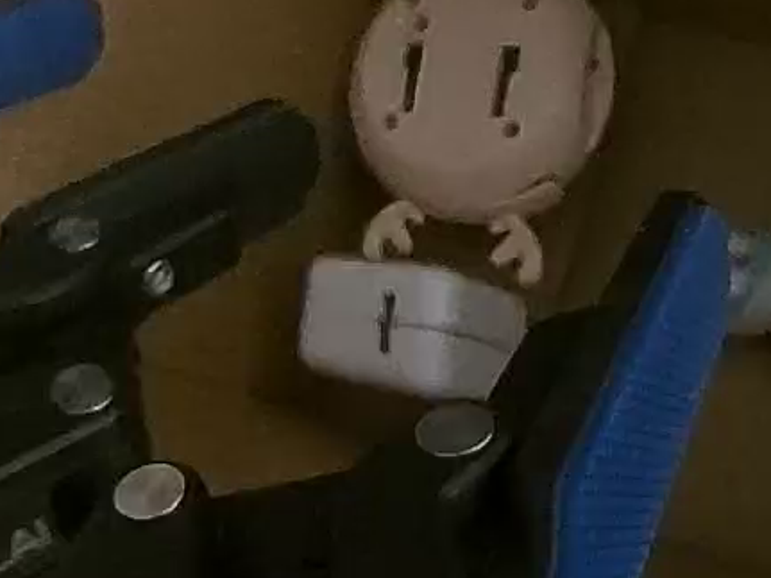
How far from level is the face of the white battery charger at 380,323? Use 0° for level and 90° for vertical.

3 degrees

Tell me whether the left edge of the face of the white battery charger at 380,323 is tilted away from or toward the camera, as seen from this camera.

away

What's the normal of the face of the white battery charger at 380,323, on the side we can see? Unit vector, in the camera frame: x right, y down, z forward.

(-0.55, -0.19, -0.81)

